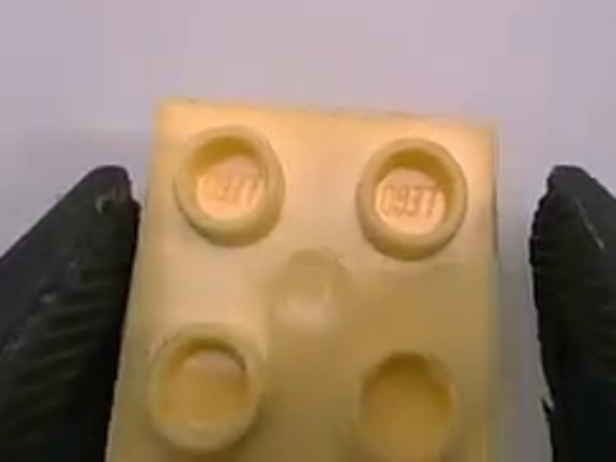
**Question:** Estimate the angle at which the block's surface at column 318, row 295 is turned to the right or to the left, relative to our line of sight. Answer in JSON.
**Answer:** {"direction": "left", "degrees": 2}

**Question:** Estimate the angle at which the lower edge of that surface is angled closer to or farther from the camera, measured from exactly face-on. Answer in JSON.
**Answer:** {"direction": "closer", "degrees": 1}

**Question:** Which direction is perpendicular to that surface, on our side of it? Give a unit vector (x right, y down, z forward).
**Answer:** [-0.04, -0.08, -1.00]

